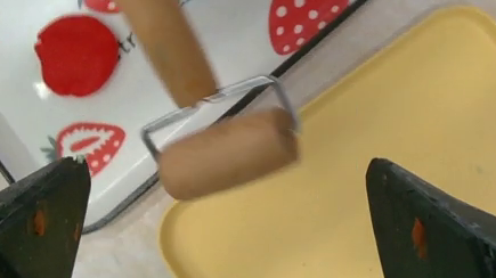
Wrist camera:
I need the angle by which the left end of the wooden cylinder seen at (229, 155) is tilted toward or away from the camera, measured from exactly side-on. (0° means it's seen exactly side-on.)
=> away from the camera by 19°
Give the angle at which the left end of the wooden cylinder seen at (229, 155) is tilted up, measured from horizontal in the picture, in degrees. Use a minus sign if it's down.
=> -21
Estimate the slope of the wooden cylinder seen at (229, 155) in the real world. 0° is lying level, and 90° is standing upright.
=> 13°
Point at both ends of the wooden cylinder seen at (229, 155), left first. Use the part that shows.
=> (161, 182) and (296, 129)
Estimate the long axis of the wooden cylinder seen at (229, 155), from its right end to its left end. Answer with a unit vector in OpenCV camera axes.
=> (-0.89, 0.35, 0.27)
